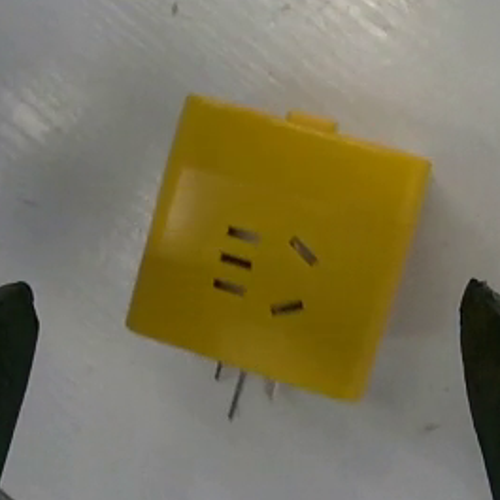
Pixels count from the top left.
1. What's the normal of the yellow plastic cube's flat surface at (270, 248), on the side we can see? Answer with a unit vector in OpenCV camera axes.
x=-0.20, y=0.15, z=-0.97
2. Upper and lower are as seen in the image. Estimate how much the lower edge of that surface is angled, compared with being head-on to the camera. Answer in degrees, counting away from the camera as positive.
9
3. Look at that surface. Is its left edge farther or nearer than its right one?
farther
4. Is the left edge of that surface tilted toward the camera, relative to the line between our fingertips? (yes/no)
no
